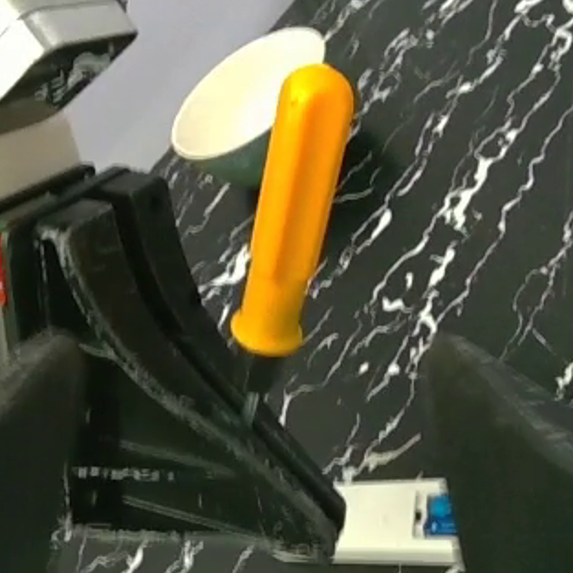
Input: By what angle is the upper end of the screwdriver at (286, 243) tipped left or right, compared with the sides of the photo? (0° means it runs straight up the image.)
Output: 12 deg right
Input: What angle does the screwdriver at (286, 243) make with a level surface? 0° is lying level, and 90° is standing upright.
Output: 47 deg
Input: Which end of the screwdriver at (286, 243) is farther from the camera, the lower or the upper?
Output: lower
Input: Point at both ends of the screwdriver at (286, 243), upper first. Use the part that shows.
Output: (323, 64) and (250, 420)
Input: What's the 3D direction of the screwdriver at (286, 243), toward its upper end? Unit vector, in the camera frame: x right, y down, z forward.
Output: (0.18, -0.83, -0.54)
